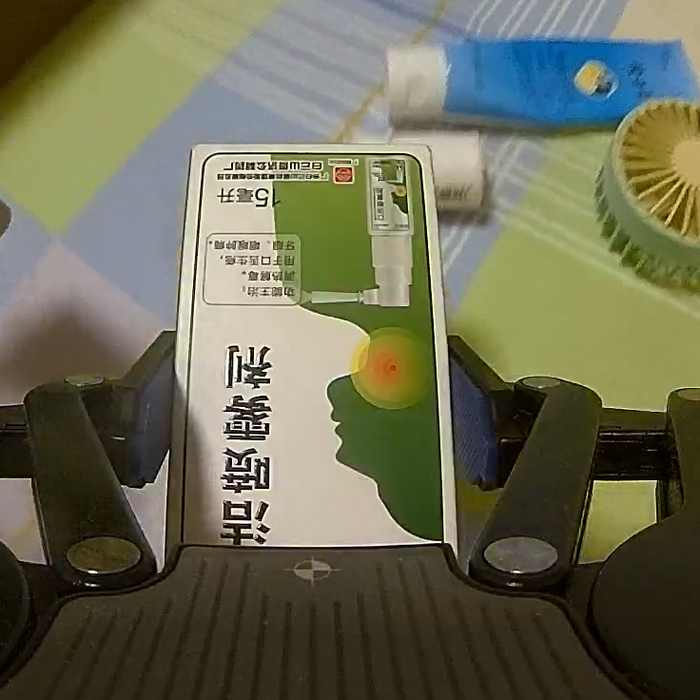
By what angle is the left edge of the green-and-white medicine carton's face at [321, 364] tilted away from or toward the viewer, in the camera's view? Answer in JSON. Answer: {"direction": "toward", "degrees": 1}
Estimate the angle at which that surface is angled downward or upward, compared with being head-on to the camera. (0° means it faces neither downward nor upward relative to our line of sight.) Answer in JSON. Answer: {"direction": "up", "degrees": 15}
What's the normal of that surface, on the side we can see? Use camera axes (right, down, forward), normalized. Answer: [0.05, -0.28, -0.96]
